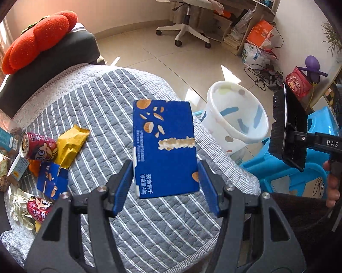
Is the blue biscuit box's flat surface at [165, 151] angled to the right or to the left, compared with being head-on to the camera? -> to the right
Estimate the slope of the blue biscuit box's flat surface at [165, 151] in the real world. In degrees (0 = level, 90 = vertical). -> 14 degrees
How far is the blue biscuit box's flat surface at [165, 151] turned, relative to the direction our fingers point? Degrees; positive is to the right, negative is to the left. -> 18
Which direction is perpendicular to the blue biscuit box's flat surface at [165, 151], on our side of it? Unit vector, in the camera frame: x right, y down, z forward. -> [0.31, -0.24, -0.92]
